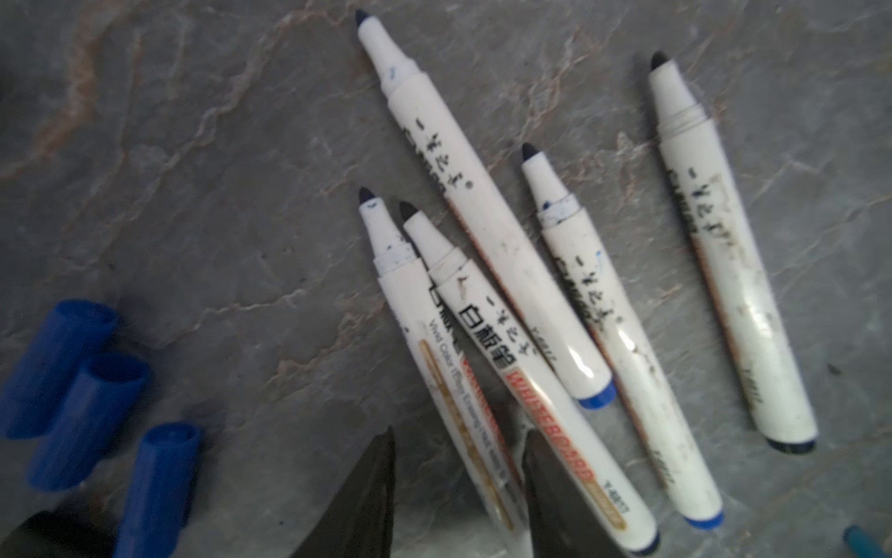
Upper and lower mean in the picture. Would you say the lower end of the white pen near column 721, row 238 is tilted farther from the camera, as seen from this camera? yes
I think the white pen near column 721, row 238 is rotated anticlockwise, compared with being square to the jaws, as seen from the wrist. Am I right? yes
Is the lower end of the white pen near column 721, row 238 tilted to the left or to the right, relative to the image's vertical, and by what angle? to the right by 19 degrees
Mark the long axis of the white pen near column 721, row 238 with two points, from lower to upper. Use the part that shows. column 797, row 453 and column 656, row 53
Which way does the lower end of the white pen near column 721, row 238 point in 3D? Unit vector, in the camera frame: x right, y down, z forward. [0.41, 0.91, 0.08]
